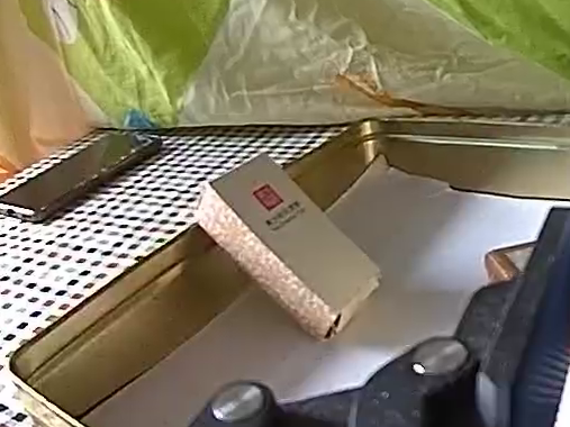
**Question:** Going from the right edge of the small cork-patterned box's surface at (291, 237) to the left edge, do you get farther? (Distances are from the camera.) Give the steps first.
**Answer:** Normal (right, down, forward): x=0.38, y=-0.60, z=-0.71
Result: no

